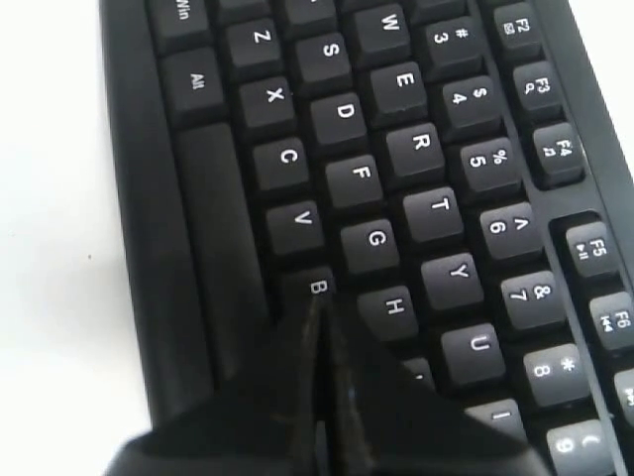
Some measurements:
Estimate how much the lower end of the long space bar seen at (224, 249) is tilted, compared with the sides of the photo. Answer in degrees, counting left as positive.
-11
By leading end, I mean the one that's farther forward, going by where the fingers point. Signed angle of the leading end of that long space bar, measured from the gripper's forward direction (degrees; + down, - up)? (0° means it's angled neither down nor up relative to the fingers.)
-59
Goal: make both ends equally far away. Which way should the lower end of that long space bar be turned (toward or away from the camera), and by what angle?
turn it away from the camera by 10°
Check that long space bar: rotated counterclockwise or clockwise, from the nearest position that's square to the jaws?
counterclockwise
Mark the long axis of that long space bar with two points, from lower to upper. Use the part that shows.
(248, 374) and (200, 126)
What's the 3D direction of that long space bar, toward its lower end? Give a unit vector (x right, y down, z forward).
(0.22, 0.96, -0.14)
